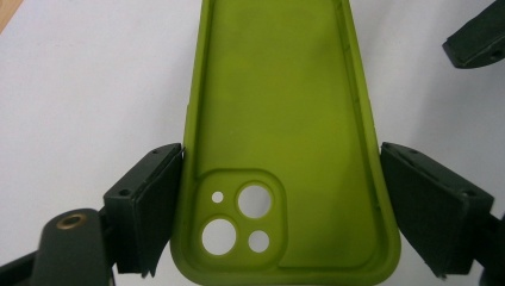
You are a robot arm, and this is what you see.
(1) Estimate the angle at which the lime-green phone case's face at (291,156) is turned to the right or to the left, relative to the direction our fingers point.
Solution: left by 1°
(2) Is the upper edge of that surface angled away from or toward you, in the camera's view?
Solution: away
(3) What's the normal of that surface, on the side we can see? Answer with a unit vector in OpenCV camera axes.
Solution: x=-0.01, y=-0.40, z=-0.92
